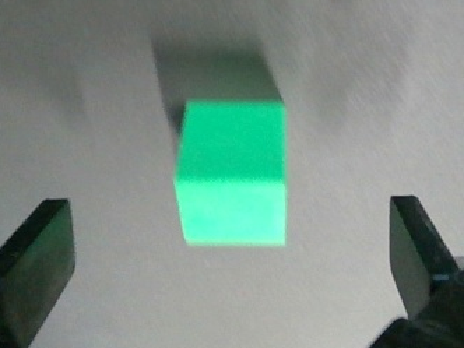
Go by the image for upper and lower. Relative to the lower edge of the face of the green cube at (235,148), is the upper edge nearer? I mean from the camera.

nope

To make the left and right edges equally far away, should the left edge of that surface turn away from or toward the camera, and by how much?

0°

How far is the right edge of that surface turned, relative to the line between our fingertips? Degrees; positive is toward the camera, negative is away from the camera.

-3

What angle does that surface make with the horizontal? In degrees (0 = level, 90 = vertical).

86°

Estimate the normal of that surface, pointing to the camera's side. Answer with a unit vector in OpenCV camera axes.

x=0.00, y=-0.66, z=-0.75

